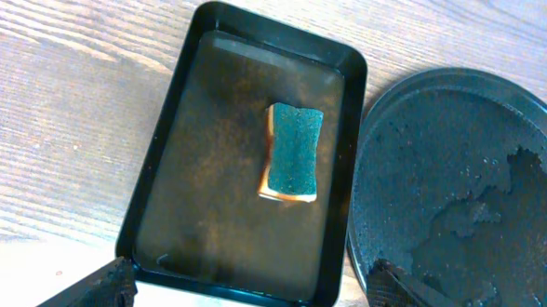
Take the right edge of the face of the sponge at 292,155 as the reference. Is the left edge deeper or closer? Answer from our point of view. closer
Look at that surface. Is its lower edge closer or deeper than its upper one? closer
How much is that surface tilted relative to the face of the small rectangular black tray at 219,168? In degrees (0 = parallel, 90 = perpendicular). 3 deg
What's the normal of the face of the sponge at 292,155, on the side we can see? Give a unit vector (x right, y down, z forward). [0.21, -0.29, -0.93]
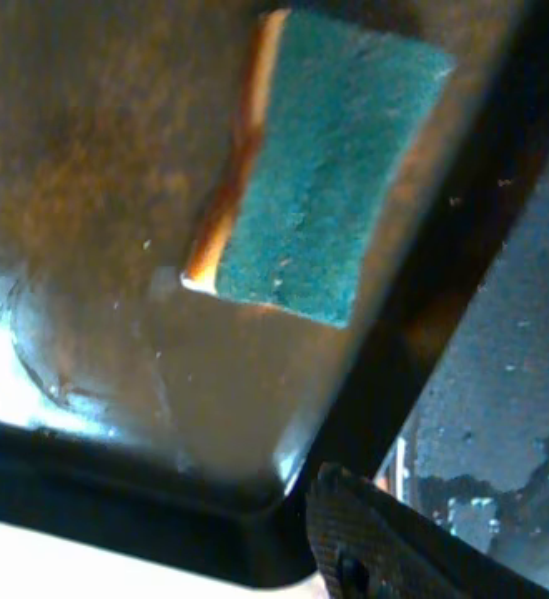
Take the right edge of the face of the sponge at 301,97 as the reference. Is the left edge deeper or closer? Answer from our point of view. closer
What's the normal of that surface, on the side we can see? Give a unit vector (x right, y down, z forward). [0.29, 0.29, -0.91]
